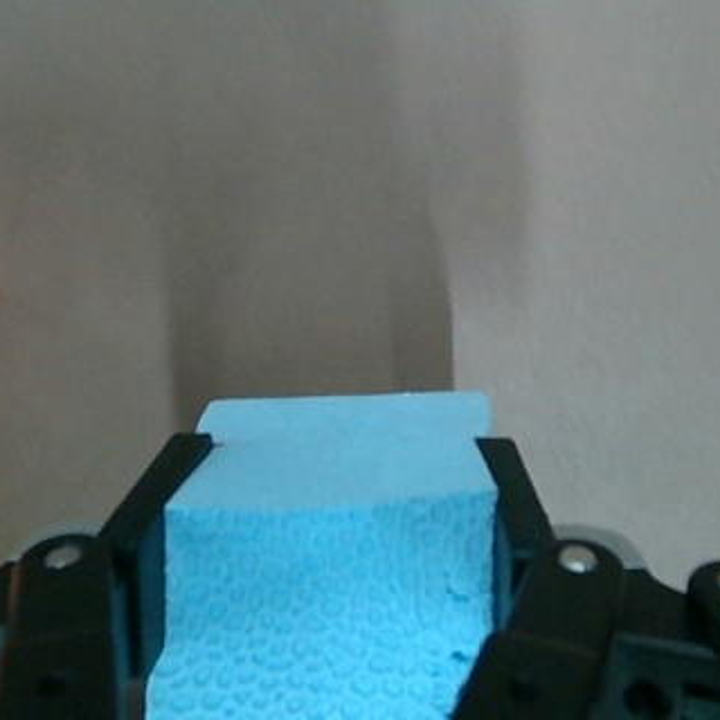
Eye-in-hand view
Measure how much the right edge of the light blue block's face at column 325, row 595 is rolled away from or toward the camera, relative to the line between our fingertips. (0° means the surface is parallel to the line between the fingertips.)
3 degrees away from the camera
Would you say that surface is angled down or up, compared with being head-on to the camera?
down
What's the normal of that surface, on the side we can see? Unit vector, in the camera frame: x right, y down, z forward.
[0.01, 0.09, -1.00]
